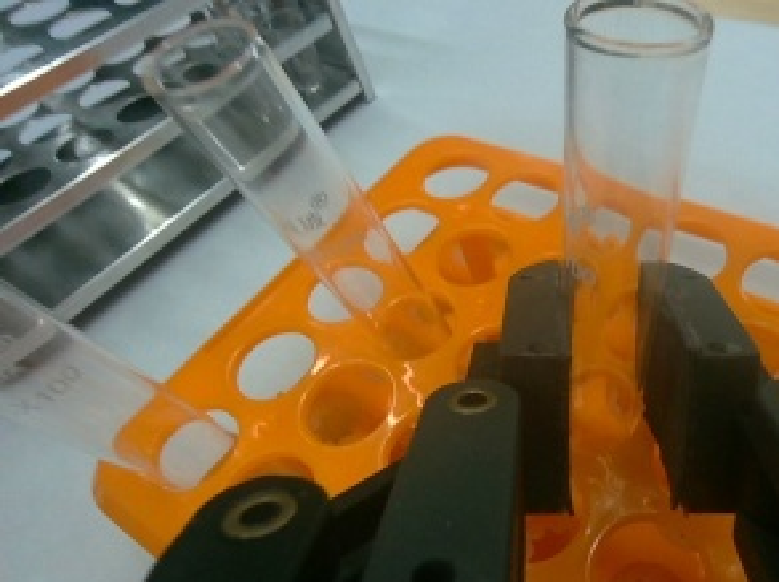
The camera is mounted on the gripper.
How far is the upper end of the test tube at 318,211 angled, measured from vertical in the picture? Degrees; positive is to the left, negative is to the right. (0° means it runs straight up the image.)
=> 37
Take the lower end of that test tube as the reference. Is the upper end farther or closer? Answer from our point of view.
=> closer
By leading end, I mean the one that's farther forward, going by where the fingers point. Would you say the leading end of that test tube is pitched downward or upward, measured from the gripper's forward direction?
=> down
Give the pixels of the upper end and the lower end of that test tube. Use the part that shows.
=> 180,31 and 427,354
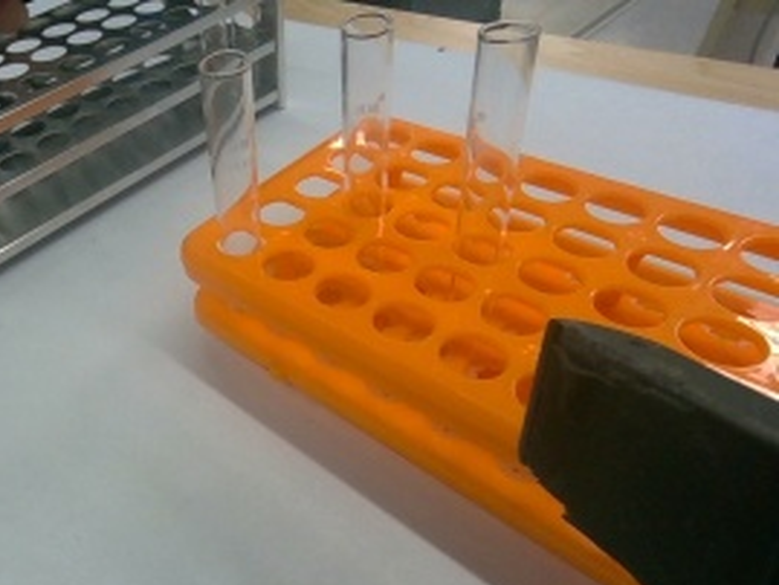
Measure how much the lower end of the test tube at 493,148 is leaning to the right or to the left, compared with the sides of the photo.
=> 7° left
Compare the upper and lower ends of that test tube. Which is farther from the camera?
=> lower
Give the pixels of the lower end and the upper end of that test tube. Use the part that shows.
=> 479,262 and 509,21
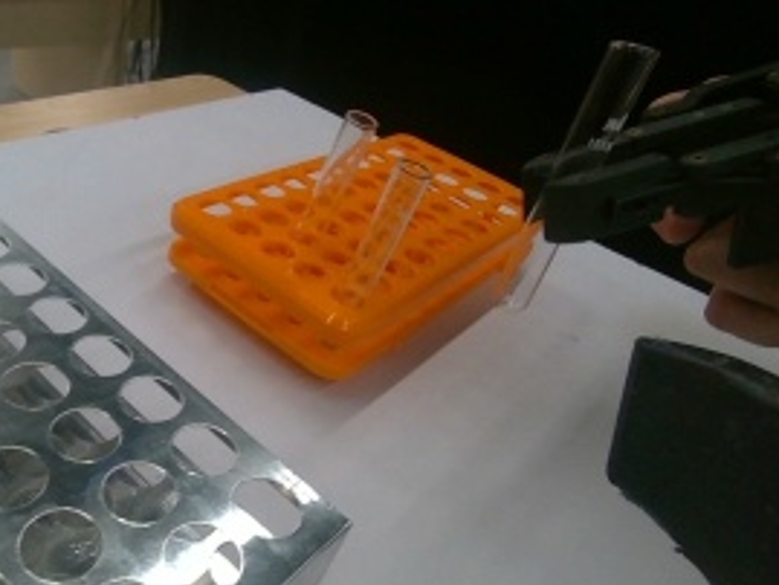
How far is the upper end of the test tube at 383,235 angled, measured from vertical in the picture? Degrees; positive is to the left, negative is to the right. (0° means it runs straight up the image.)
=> -26
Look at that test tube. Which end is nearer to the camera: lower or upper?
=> upper
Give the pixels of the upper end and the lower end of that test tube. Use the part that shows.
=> 419,162 and 349,304
